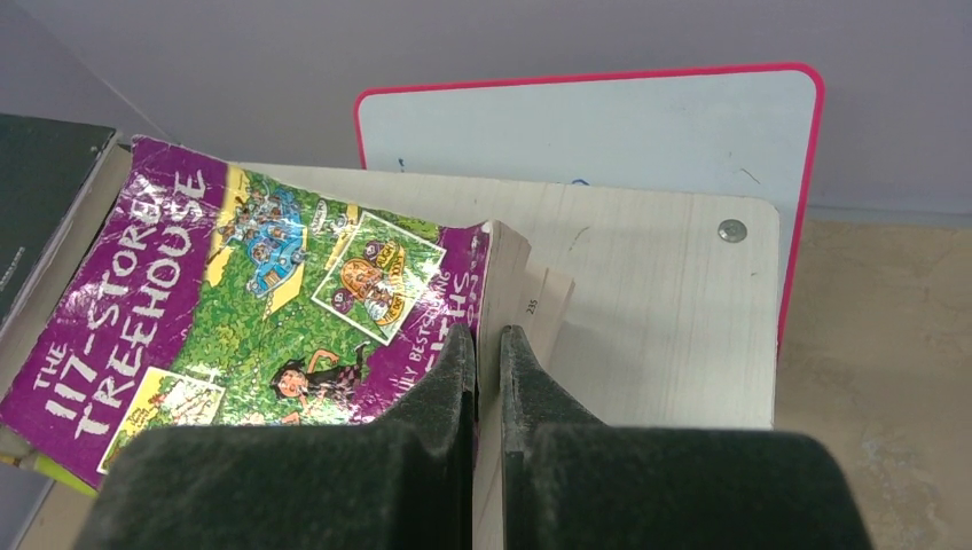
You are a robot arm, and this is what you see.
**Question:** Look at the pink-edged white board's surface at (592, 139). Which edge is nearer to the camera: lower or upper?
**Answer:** Upper

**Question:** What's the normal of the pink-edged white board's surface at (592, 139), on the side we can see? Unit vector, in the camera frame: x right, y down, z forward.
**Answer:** (-0.31, 0.39, -0.87)

